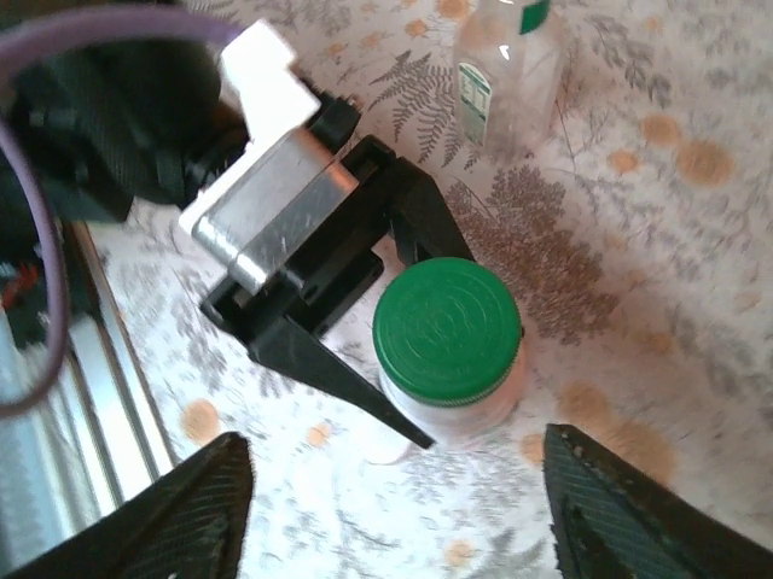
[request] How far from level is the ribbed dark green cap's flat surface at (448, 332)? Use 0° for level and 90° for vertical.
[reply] 3 degrees
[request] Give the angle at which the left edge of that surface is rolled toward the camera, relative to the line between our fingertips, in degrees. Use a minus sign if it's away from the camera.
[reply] -5
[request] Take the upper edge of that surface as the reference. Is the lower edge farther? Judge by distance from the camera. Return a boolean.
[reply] False
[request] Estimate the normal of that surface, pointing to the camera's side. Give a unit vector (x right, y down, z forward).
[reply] x=-0.11, y=-0.31, z=-0.94
